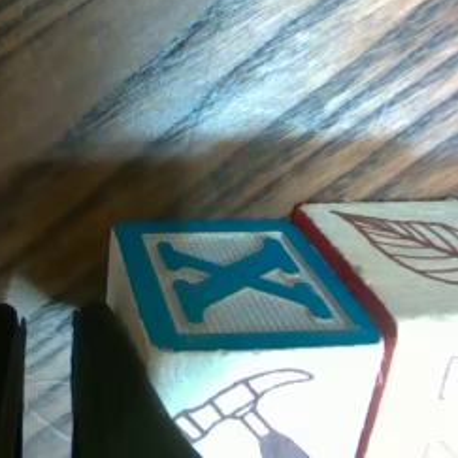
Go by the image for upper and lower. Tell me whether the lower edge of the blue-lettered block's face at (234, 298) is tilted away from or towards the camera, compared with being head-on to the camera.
Towards the camera.
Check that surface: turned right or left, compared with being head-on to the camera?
Right.
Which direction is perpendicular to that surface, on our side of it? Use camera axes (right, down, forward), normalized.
x=0.13, y=-0.87, z=-0.47
